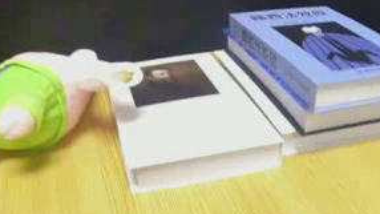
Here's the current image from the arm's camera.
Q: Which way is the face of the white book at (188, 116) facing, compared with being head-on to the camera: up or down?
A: Up
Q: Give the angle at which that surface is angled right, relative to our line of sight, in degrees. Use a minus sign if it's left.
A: -6
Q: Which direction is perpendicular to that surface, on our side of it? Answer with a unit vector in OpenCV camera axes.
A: (-0.05, -0.87, -0.50)
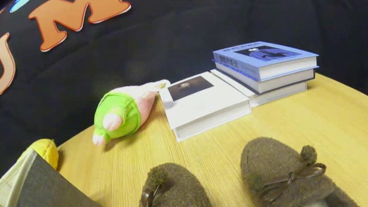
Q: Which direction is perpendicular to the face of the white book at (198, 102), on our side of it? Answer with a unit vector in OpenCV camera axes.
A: (-0.34, -0.84, -0.43)
